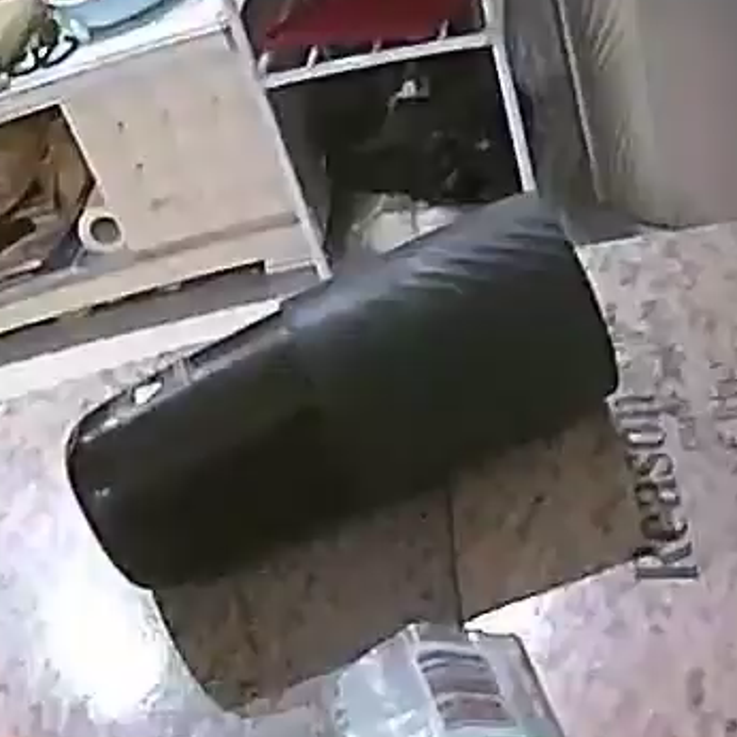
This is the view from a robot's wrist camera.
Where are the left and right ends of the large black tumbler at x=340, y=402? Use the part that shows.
x=96, y=535 and x=590, y=282
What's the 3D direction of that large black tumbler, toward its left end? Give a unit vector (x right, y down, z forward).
[-0.89, 0.45, 0.01]
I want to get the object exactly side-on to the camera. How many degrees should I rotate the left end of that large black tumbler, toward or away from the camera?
turn it 2 deg toward the camera
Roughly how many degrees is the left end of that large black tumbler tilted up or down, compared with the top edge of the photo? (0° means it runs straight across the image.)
27 deg down
